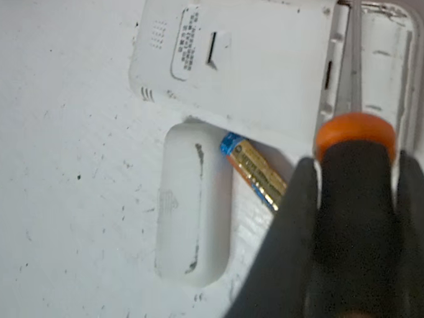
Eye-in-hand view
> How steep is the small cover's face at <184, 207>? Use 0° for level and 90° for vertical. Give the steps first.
Normal (right, down, forward): (-0.67, 0.15, -0.73)
Up: (-0.70, 0.12, -0.71)
Result: 3°.
